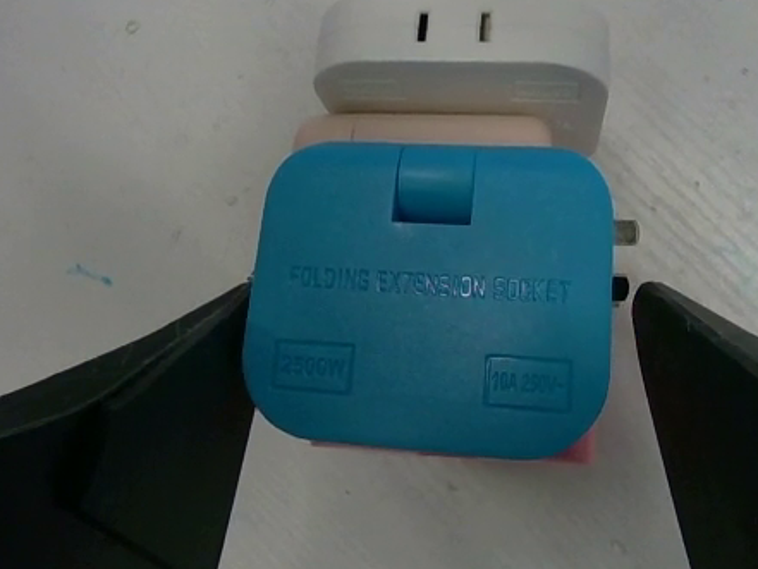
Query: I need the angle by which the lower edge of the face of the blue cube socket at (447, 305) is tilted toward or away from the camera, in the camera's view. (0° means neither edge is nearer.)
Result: Toward by 5°.
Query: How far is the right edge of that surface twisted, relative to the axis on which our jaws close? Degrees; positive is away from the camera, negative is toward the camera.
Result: -8
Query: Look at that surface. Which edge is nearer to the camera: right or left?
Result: Right.
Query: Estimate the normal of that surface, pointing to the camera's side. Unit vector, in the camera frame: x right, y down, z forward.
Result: x=-0.25, y=-0.12, z=-0.96
